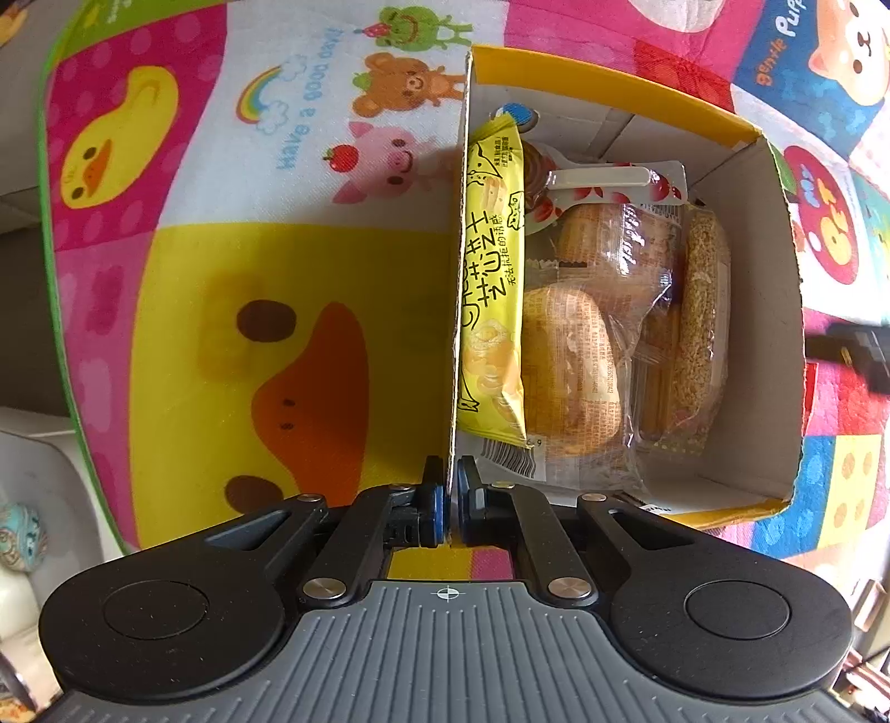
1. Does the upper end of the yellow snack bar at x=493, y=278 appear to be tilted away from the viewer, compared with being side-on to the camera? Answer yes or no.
yes
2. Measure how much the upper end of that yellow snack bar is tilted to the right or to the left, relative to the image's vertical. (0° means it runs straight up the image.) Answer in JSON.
{"direction": "right", "degrees": 2}
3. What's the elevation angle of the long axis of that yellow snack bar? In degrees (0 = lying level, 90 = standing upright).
3°
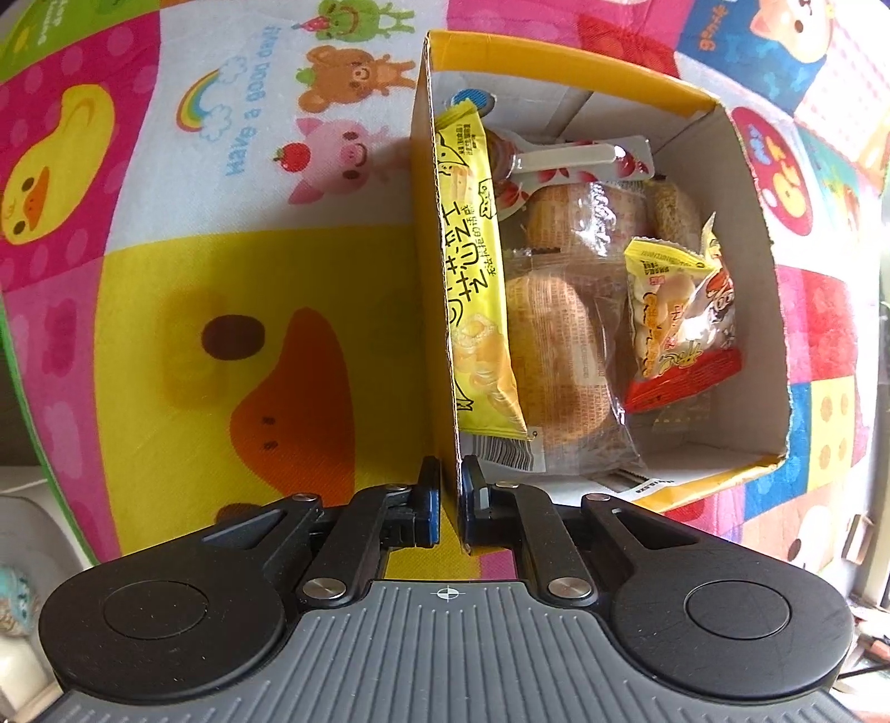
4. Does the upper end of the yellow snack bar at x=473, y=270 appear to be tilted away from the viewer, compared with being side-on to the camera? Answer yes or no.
yes
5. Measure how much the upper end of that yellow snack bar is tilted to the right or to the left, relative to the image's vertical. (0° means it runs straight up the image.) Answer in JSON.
{"direction": "left", "degrees": 6}
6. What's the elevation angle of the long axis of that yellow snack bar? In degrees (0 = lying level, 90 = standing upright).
4°
